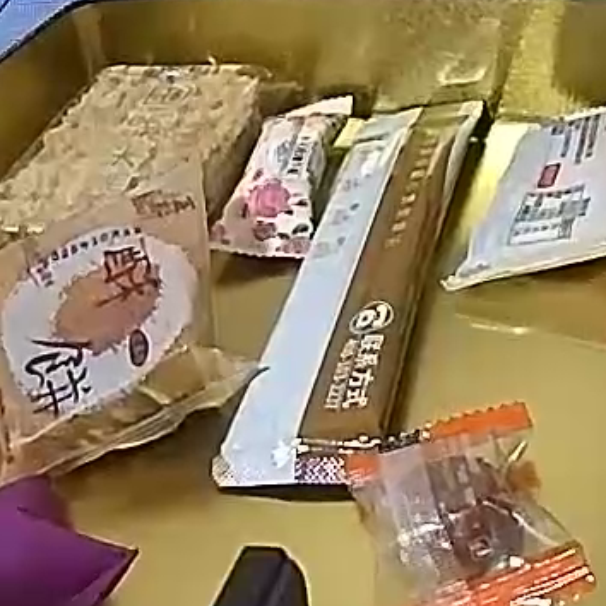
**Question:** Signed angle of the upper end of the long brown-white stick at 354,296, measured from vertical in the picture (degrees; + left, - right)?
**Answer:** -22

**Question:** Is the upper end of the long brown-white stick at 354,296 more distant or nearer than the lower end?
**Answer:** More distant

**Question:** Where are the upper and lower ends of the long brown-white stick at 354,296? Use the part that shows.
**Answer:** 442,84 and 271,510

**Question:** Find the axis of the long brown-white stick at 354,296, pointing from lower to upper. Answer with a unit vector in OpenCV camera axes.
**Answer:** [0.29, -0.63, 0.72]

